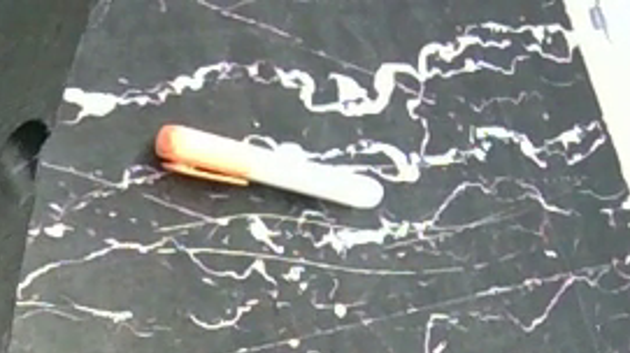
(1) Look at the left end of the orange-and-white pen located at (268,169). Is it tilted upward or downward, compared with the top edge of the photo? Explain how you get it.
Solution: Ends: left (155,144); right (383,194)
Result: Up.
